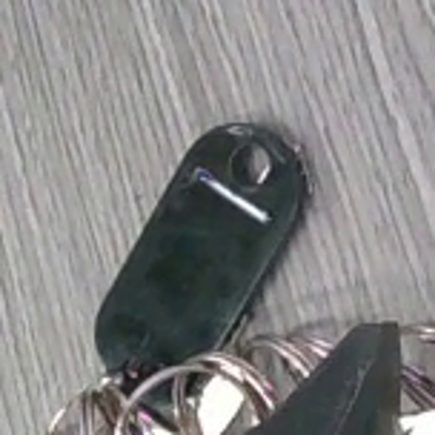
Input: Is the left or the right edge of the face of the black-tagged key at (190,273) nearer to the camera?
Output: The right edge.
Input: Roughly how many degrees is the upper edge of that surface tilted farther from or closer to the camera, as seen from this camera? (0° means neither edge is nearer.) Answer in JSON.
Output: {"direction": "farther", "degrees": 4}
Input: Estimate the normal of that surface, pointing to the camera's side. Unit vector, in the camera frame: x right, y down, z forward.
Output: [-0.50, -0.10, -0.86]
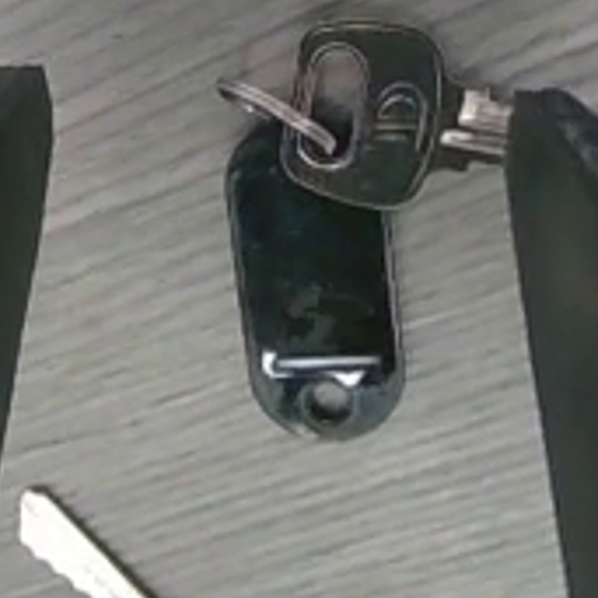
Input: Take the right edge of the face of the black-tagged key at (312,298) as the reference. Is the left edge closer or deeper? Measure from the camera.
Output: Deeper.
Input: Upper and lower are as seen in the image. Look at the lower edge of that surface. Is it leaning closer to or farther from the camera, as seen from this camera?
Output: Farther.
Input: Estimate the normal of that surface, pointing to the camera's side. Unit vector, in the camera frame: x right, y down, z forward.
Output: [-0.19, 0.43, -0.88]
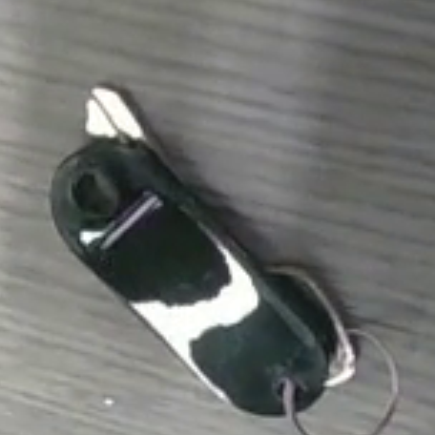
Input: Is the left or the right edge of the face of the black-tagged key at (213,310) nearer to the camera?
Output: The right edge.
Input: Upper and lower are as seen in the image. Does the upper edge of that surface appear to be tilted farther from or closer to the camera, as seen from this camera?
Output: Closer.
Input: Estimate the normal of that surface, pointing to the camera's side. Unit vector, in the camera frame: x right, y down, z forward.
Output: [-0.32, 0.46, -0.83]
